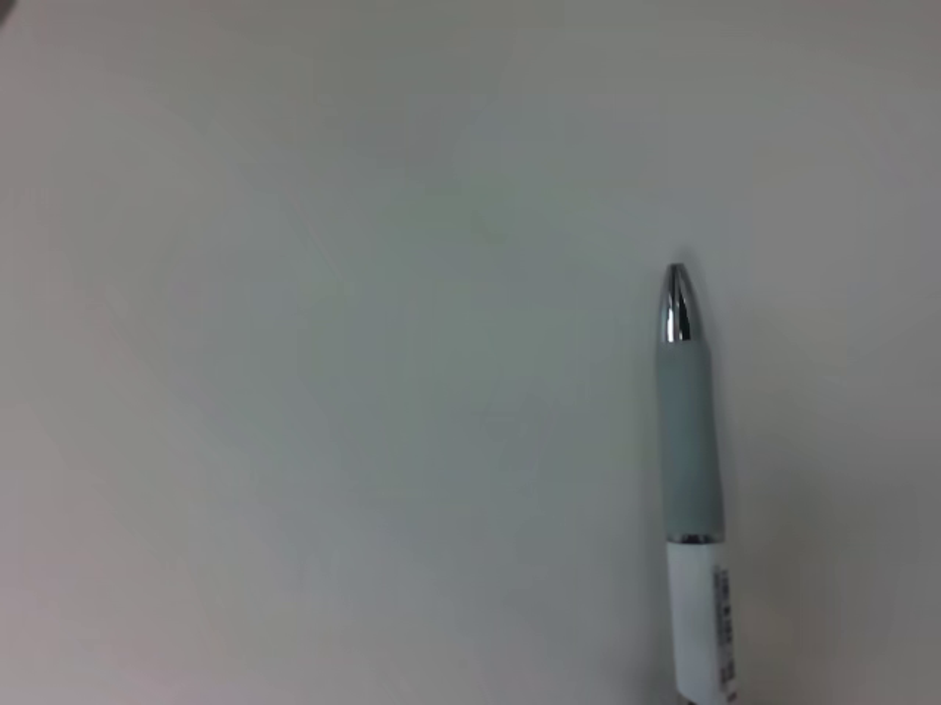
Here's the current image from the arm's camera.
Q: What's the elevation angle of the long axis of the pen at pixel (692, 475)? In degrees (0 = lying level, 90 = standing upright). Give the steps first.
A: Ends: lower (708, 704); upper (678, 263)
Axis, upper to lower (right, down, forward): x=0.03, y=0.99, z=-0.15
Up: x=0.03, y=-0.05, z=-1.00
Result: 6 degrees
